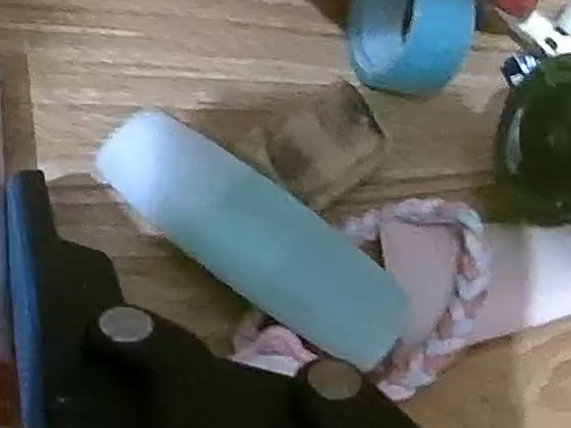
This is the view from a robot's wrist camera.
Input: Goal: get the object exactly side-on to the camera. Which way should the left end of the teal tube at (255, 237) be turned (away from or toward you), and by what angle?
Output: Turn it toward me by 3 degrees.
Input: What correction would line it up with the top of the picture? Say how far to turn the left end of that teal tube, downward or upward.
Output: Turn it down by 38 degrees.
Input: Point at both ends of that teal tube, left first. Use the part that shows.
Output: (114, 129) and (394, 344)
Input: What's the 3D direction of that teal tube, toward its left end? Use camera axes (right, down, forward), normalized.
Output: (-0.80, -0.60, 0.04)
